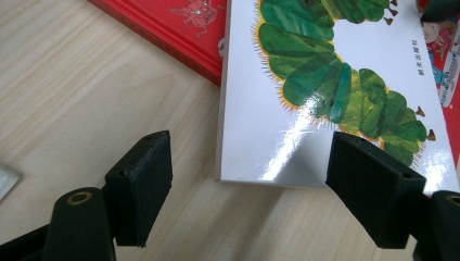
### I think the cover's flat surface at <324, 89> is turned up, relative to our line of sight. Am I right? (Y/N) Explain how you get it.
Normal (right, down, forward): x=0.18, y=-0.27, z=-0.95
Result: Y

